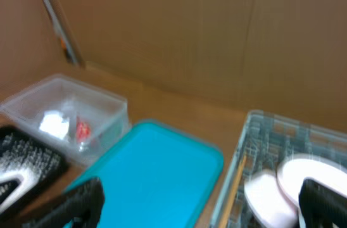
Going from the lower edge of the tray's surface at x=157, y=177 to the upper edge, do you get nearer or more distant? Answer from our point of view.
More distant.

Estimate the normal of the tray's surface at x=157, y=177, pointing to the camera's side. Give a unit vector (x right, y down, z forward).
x=-0.07, y=-0.75, z=-0.66

